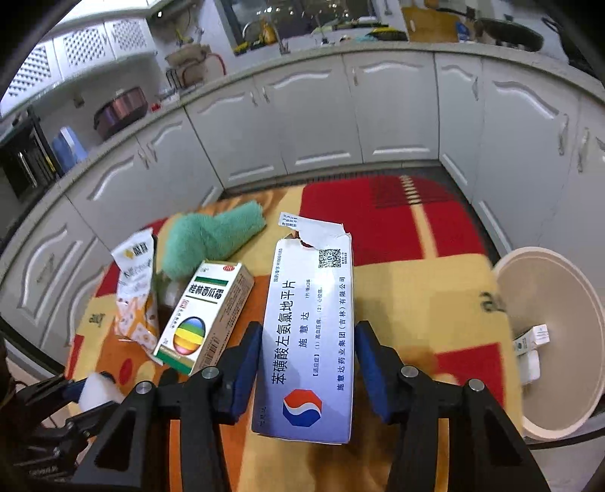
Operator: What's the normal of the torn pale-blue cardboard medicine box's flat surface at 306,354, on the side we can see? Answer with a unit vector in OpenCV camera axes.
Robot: [-0.19, -0.61, -0.77]
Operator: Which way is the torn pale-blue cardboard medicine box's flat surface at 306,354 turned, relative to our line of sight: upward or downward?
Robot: Up.
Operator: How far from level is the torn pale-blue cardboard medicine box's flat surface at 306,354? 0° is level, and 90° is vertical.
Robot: 9°.
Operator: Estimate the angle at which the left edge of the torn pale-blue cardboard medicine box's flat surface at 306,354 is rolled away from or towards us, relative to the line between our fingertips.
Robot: 11° away.
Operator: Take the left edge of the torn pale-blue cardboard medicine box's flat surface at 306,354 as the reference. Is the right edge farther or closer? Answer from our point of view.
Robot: Closer.
